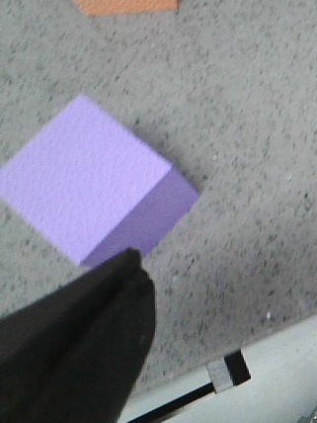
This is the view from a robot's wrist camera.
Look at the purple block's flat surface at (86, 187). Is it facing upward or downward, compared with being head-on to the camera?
up
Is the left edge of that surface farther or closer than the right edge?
farther
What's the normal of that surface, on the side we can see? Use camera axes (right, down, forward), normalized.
[-0.28, -0.22, -0.93]
